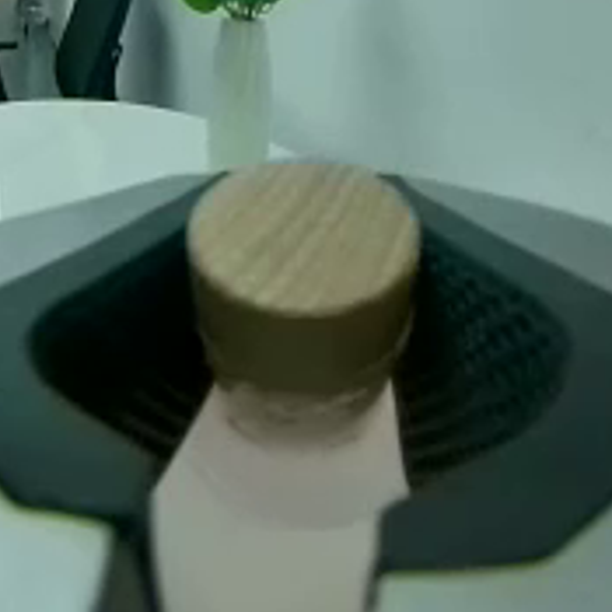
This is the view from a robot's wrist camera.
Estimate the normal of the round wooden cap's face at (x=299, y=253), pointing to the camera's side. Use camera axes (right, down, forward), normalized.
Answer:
[0.04, -0.48, -0.87]
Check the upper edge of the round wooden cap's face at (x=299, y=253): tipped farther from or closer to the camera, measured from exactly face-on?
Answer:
Farther
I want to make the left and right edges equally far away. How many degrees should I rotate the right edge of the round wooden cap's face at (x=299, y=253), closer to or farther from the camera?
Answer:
Turn it 2° closer to the camera
